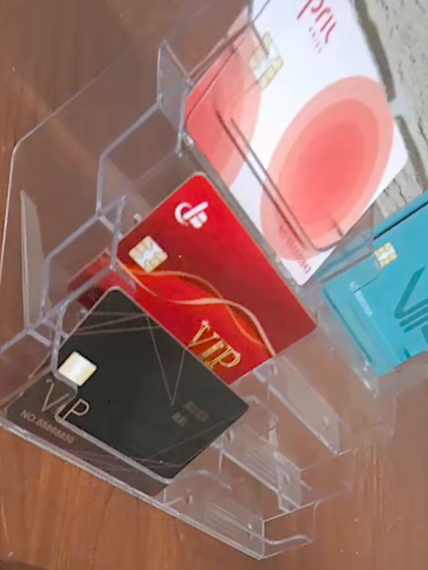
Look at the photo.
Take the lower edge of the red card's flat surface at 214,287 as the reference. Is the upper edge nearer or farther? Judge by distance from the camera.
nearer
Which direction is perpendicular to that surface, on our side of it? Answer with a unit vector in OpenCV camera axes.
(0.25, 0.67, -0.70)
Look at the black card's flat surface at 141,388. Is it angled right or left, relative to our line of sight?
right
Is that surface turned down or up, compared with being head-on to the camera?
down
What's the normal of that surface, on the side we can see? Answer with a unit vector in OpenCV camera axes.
(0.43, 0.53, -0.73)
